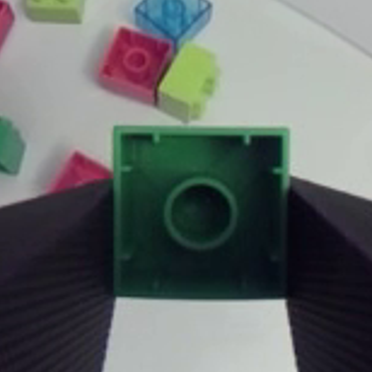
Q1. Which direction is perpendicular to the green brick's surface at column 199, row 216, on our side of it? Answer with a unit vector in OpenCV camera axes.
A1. x=-0.03, y=0.10, z=-0.99

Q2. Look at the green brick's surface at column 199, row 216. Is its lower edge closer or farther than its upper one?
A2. farther

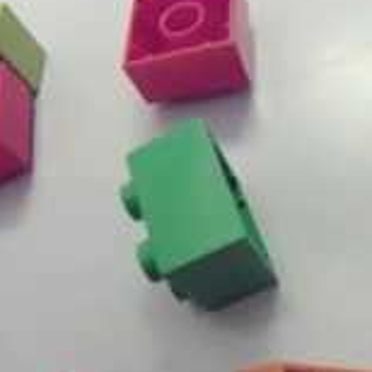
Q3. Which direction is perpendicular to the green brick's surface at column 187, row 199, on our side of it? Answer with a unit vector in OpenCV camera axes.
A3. x=-0.34, y=-0.43, z=-0.84

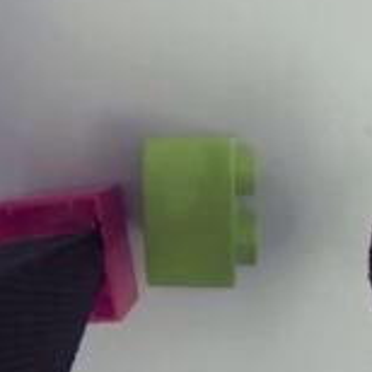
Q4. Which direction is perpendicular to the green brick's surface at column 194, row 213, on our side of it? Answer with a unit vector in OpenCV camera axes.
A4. x=-0.17, y=0.12, z=-0.98

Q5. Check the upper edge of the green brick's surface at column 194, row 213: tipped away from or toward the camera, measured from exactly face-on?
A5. toward

